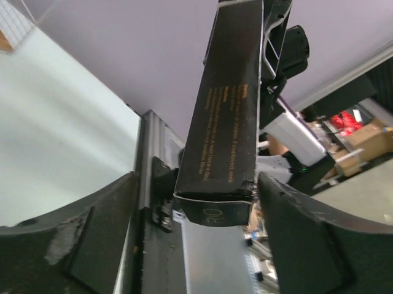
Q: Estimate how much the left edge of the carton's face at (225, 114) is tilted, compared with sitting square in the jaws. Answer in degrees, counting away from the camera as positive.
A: 10
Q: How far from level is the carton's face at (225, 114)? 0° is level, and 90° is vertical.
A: 67 degrees
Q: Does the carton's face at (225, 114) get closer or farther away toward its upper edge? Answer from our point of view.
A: farther away
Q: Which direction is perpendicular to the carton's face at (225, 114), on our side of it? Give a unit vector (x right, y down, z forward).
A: [-0.19, -0.55, -0.81]
